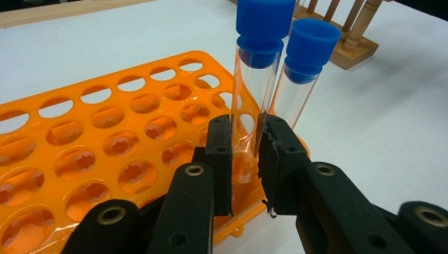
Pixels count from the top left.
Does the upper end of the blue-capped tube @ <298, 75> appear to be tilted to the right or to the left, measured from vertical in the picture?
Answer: right
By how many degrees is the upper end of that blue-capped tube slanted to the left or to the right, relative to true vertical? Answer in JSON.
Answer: {"direction": "none", "degrees": 0}
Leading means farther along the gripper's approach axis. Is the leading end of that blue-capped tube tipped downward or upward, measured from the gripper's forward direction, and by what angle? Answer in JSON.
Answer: {"direction": "down", "degrees": 54}
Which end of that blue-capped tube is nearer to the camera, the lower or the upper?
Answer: the upper end
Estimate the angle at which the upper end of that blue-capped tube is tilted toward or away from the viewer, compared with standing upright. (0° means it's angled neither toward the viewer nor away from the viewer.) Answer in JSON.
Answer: {"direction": "toward", "degrees": 4}
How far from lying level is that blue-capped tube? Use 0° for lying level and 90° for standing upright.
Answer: 86°
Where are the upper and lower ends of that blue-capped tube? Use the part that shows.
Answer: <320, 20> and <279, 124>
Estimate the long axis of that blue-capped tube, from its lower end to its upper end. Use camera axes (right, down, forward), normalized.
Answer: (0.05, -0.60, -0.80)
